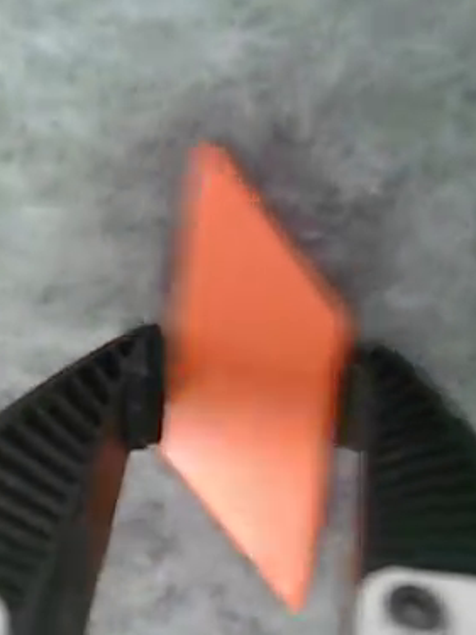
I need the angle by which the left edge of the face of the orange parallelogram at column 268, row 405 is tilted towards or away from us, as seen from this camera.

away from us by 3°

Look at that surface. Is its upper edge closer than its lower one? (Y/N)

Y

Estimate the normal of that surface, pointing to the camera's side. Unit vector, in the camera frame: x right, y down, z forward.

(-0.09, 0.23, -0.97)

